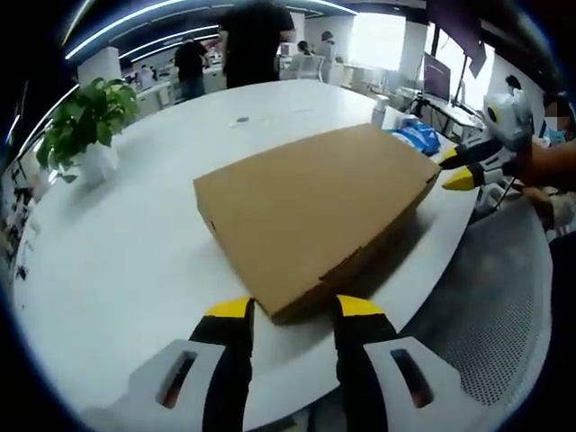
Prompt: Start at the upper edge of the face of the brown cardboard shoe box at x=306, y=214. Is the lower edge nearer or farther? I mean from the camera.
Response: nearer

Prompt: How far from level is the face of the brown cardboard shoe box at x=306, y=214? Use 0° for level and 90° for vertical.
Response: 2 degrees

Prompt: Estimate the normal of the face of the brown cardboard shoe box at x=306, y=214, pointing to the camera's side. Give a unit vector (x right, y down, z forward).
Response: [0.03, -0.63, -0.78]

